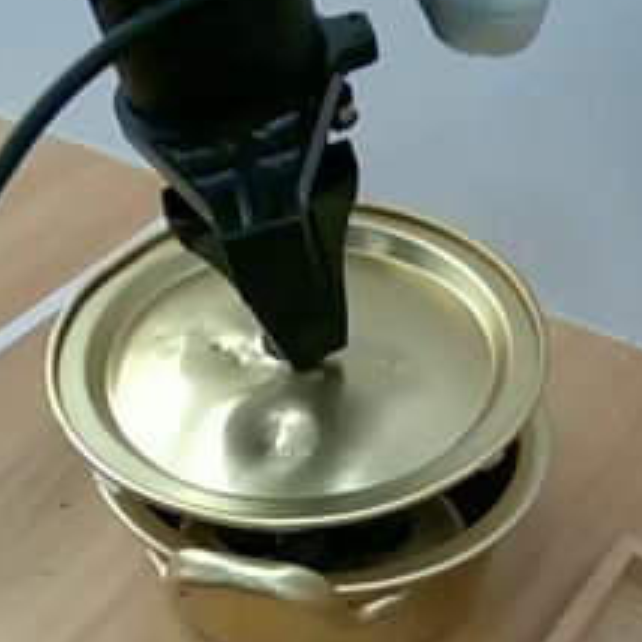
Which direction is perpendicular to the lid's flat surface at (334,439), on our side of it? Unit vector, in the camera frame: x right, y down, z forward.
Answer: x=0.00, y=-0.80, z=-0.60
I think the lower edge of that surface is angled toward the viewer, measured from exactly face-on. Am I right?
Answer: yes
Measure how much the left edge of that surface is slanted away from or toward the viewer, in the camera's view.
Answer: 1° toward the viewer
